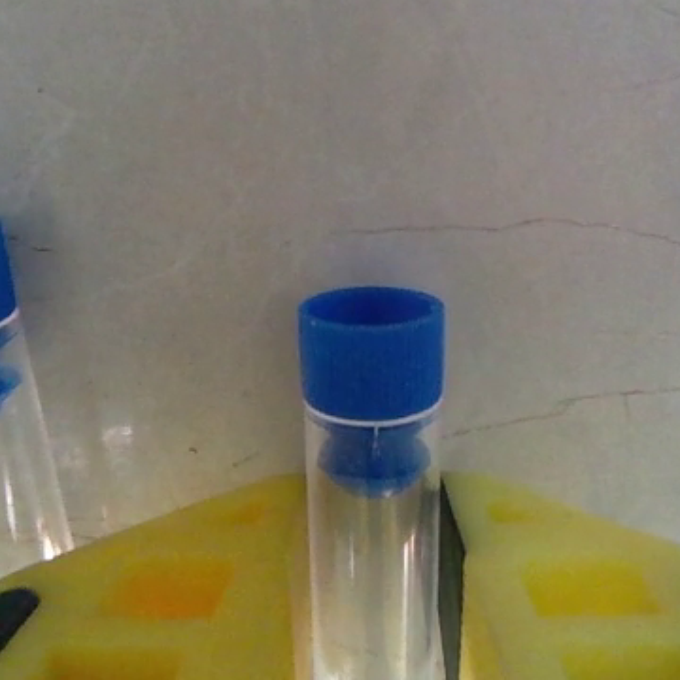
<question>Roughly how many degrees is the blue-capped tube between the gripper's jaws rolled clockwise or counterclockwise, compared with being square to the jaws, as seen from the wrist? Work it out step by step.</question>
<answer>Ends: upper (374, 287); lower (375, 679)
Axis, lower to upper (right, down, forward): x=-0.02, y=-0.89, z=-0.45
Fingers: x=0.03, y=-0.57, z=0.82
Result: 0°</answer>
